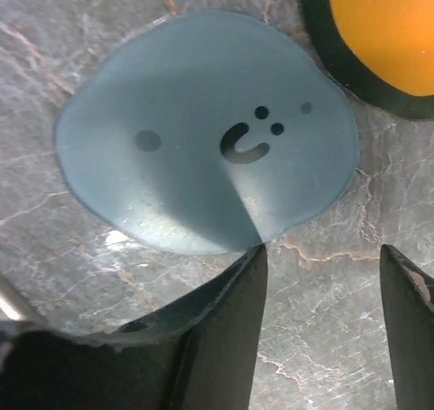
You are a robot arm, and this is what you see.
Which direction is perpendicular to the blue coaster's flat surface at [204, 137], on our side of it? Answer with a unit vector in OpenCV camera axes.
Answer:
x=0.09, y=0.62, z=-0.78
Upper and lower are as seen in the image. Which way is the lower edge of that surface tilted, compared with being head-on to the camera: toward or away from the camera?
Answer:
Away from the camera
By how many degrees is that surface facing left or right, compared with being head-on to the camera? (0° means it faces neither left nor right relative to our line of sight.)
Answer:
Right by 3°
